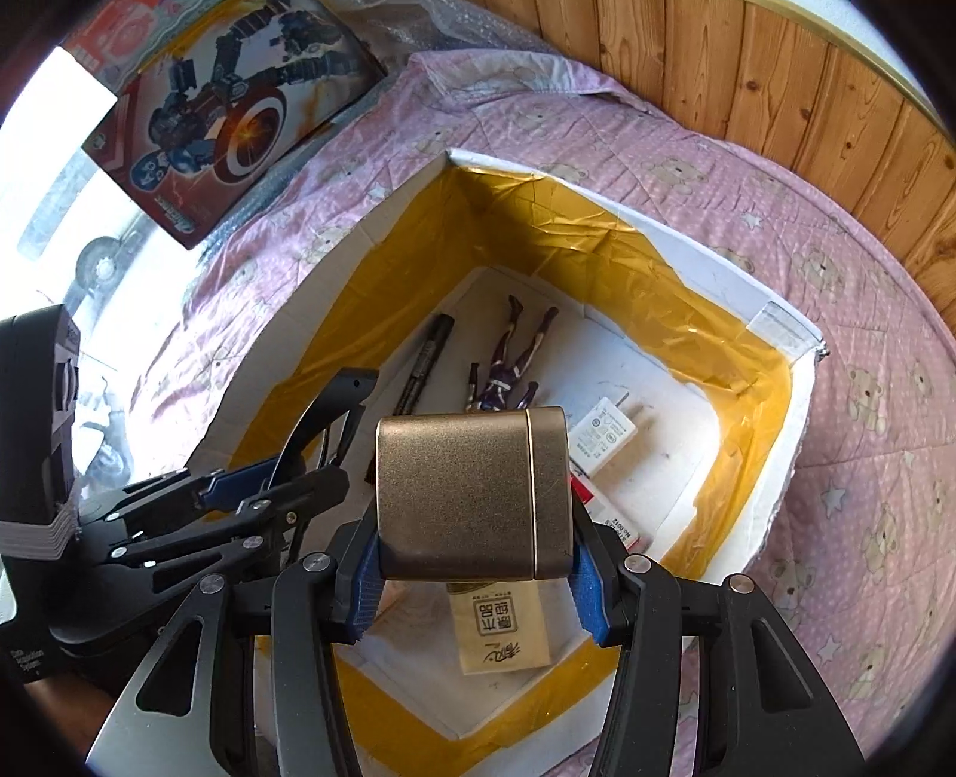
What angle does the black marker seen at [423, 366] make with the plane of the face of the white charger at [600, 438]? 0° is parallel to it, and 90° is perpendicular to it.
3°
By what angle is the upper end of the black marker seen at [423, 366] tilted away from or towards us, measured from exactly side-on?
15° away
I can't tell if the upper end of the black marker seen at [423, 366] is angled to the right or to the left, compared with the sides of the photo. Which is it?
right
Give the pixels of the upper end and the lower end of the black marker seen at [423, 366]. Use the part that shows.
[447, 314] and [400, 418]
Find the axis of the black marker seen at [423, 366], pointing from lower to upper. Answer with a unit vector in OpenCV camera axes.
x=0.37, y=-0.90, z=0.25
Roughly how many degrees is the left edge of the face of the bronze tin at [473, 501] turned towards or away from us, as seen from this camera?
7° away
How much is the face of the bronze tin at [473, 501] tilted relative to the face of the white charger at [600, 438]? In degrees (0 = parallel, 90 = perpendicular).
9°
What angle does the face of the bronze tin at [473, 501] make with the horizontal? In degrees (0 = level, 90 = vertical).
8°
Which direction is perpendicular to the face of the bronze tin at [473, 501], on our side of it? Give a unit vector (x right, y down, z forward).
x=-0.10, y=-0.25, z=-0.96
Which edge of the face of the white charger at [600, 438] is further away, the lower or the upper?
upper
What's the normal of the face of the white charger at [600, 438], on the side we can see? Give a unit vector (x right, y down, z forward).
x=-0.25, y=-0.30, z=-0.92
